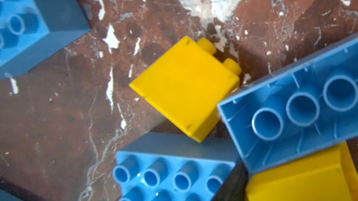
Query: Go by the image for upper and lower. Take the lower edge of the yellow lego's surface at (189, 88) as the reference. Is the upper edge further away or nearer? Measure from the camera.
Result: further away
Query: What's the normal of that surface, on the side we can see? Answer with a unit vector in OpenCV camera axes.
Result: [-0.16, -0.18, -0.97]
